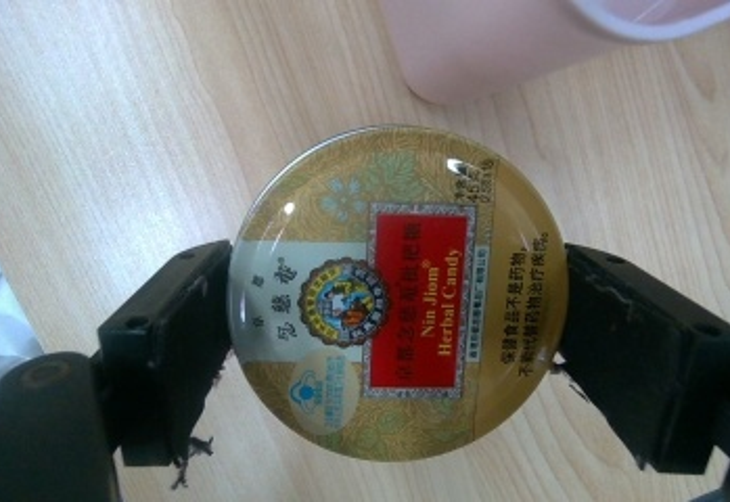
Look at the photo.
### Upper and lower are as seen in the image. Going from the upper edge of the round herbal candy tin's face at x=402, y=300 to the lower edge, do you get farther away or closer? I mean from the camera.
Farther away

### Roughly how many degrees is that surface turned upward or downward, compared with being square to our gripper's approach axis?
7° up

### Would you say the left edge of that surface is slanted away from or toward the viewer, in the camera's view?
Toward

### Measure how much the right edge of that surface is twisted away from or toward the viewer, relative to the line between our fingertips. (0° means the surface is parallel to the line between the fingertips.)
2° away

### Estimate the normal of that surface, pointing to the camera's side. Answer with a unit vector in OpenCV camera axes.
(0.09, 0.19, -0.98)

